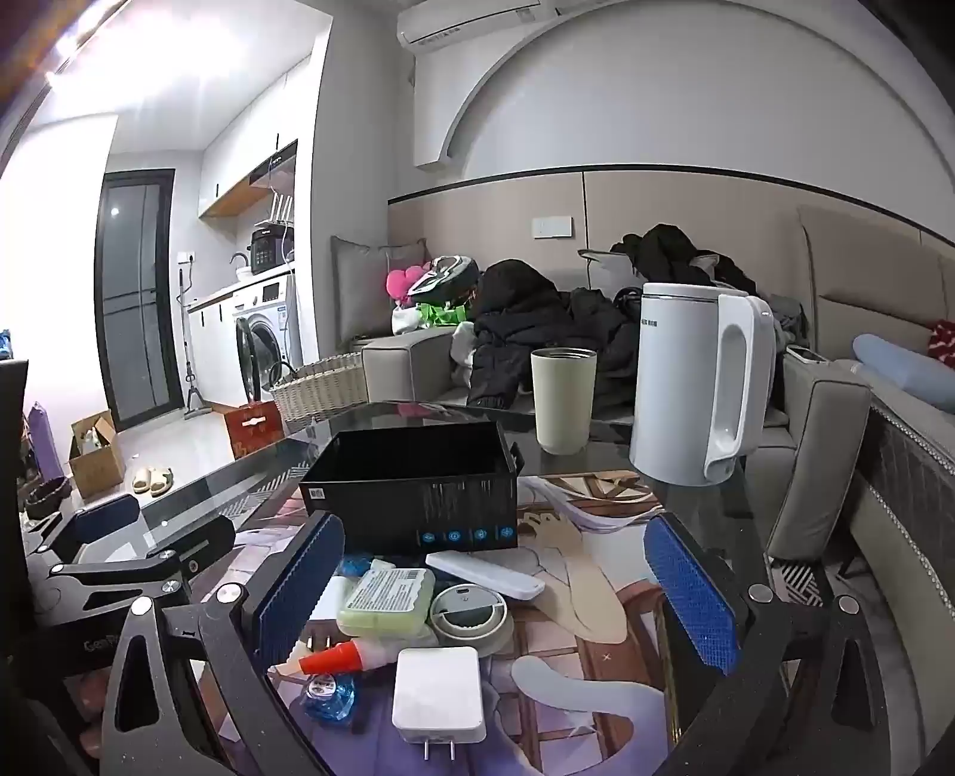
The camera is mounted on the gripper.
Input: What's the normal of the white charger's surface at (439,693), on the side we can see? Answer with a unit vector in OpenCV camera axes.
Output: (-0.07, -0.97, -0.24)
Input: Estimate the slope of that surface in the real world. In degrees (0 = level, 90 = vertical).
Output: 1 deg
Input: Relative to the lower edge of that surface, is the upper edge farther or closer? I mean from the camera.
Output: farther
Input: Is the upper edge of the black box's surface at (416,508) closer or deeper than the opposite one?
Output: closer
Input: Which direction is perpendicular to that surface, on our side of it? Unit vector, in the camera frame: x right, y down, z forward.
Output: (0.05, 0.24, -0.97)
